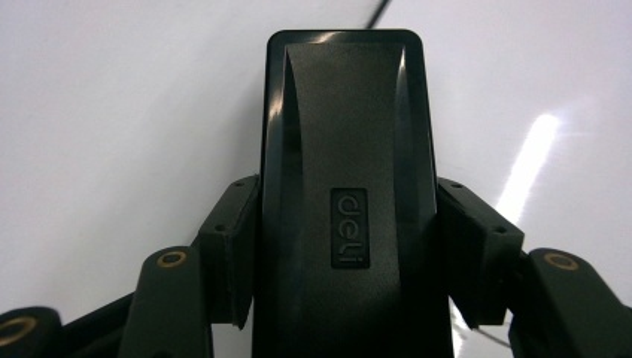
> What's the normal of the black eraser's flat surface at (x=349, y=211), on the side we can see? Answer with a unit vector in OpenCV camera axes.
x=0.00, y=-0.27, z=-0.96
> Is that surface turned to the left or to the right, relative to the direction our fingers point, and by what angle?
0 degrees
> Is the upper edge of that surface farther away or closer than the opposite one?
Farther away
